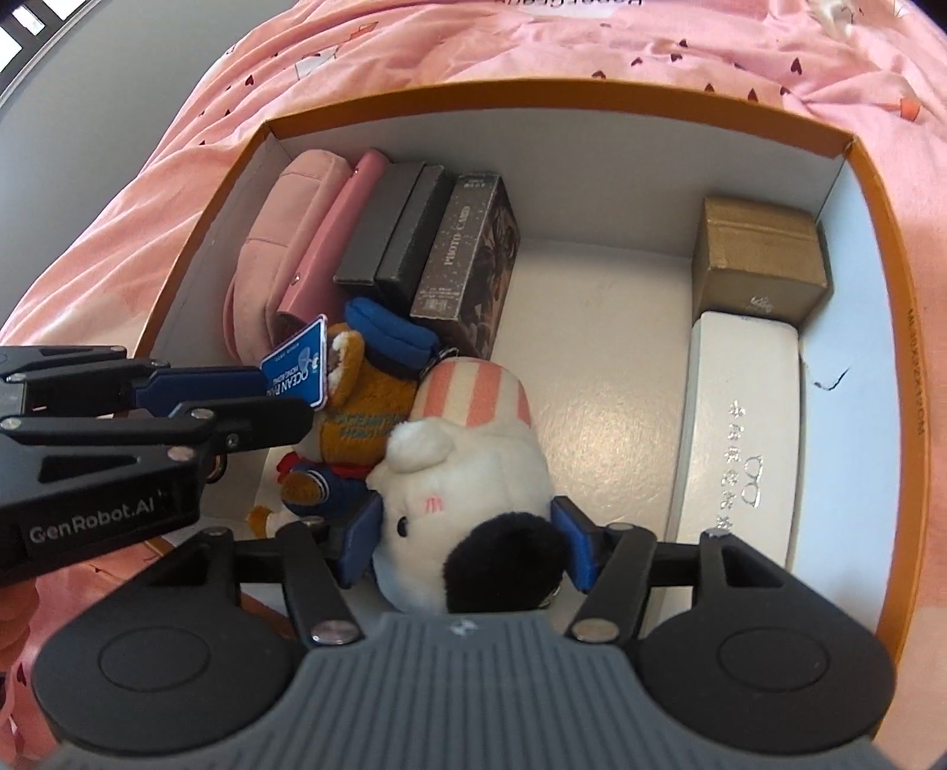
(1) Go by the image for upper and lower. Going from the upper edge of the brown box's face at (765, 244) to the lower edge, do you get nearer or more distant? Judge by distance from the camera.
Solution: nearer
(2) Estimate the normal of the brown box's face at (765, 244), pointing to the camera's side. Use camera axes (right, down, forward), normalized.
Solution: x=-0.30, y=-0.30, z=-0.90
